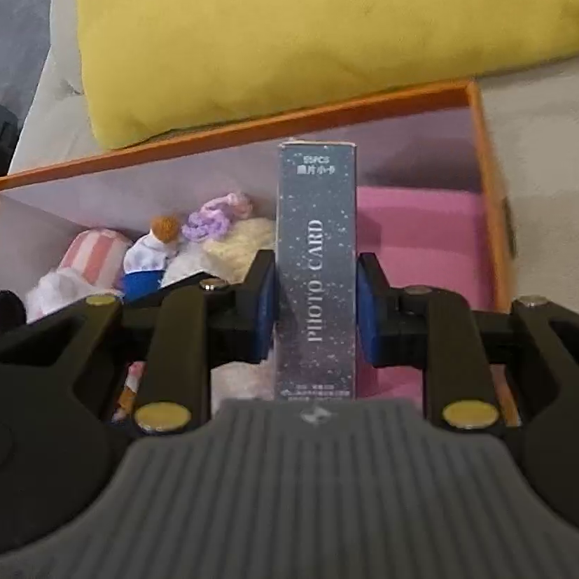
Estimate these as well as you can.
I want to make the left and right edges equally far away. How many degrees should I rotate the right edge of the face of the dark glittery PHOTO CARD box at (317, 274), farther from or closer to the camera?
turn it 2 deg farther from the camera

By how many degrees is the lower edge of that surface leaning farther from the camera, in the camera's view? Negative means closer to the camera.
-3

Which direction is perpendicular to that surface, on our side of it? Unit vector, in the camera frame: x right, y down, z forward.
(-0.08, -0.02, -1.00)

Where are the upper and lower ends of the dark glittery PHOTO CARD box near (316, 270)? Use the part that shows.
(315, 140) and (317, 399)

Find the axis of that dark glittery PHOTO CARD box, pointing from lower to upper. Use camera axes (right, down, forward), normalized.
(0.00, -1.00, 0.02)

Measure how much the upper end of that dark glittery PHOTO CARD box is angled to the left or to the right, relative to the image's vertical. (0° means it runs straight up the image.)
0 deg

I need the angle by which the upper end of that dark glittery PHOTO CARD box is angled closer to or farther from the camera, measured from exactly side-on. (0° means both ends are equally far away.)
4 deg farther

